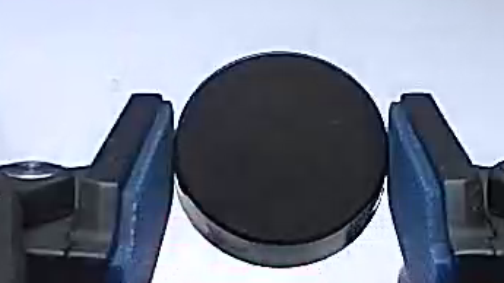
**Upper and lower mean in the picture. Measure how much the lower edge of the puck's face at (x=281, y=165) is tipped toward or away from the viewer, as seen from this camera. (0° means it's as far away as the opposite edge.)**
Toward the viewer by 14 degrees

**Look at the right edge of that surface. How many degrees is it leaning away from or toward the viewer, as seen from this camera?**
Toward the viewer by 4 degrees

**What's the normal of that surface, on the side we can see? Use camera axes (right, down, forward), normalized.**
[-0.10, -0.27, -0.96]

